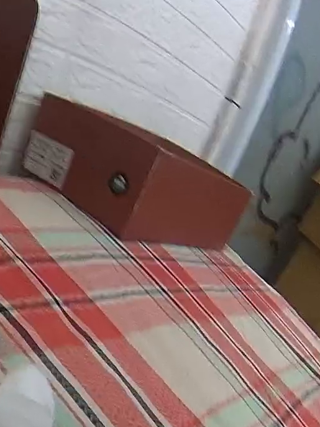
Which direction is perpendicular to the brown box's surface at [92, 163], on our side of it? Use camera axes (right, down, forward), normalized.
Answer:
(-0.50, -0.07, -0.87)
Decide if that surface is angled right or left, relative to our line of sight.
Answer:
left
